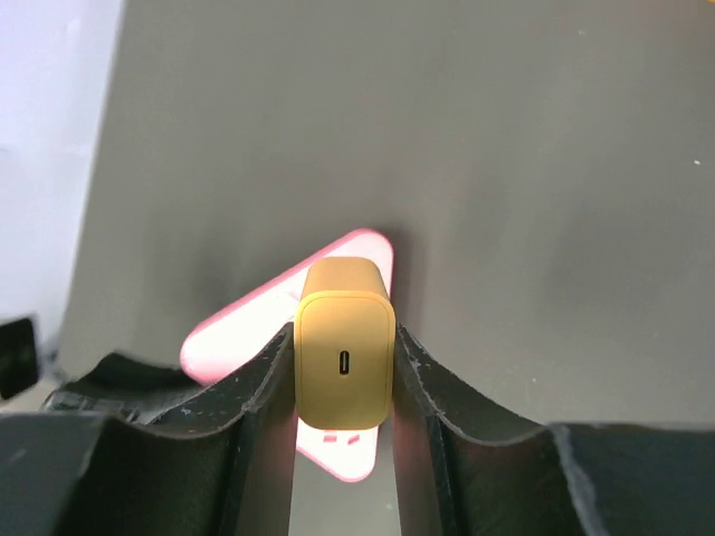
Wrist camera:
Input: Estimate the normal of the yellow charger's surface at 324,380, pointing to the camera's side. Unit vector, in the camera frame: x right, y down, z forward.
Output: x=0.03, y=0.27, z=-0.96
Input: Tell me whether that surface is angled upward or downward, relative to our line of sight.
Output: Down
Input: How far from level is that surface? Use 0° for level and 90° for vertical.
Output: 34 degrees
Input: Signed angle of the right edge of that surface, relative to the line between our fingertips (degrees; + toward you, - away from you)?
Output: -1
